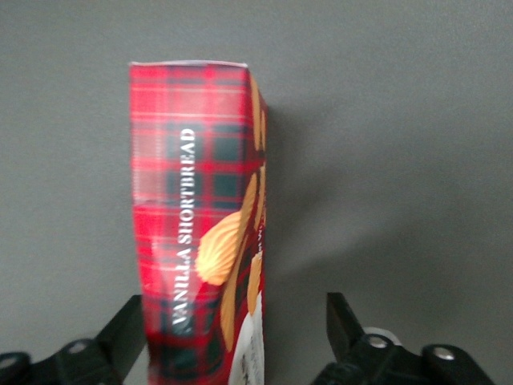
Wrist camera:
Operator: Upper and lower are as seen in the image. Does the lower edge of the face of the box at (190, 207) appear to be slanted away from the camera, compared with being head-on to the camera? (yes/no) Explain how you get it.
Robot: Normal (right, down, forward): [0.00, 0.13, -0.99]
Result: Yes
